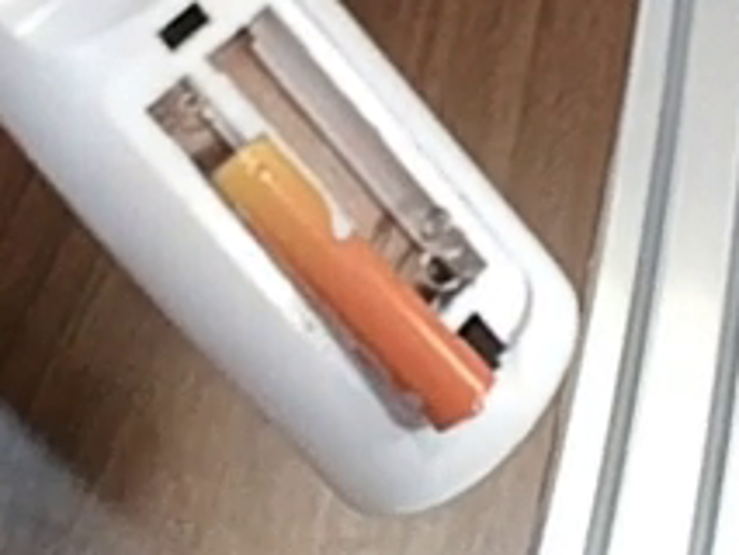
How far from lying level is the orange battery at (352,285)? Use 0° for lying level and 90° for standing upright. 1°
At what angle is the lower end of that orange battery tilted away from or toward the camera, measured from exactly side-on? Away by 1°
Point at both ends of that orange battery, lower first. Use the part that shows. (478,412) and (229,156)
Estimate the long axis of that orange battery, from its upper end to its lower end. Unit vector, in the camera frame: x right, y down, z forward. (0.69, 0.72, 0.02)
